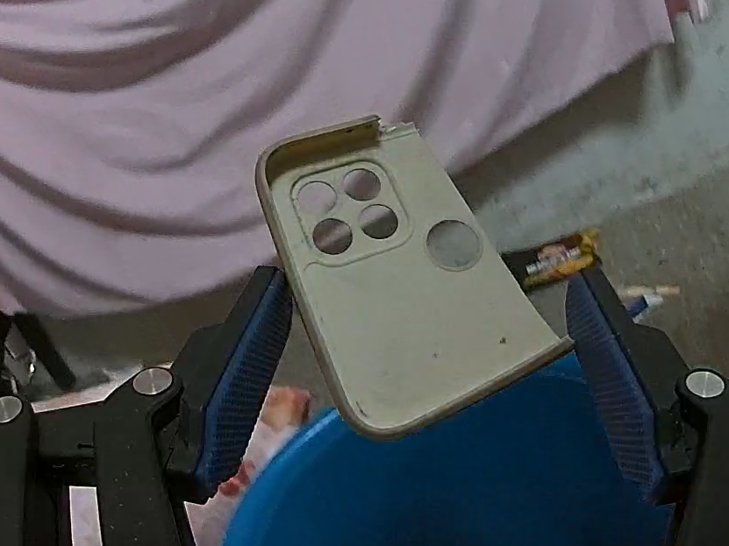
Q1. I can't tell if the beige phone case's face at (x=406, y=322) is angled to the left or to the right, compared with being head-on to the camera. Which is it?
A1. right

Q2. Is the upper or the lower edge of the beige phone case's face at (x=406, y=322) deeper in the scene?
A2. upper

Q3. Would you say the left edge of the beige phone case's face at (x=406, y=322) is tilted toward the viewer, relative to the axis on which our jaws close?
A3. yes

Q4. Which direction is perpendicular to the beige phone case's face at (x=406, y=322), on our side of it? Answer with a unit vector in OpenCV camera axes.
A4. (0.10, -0.56, -0.82)

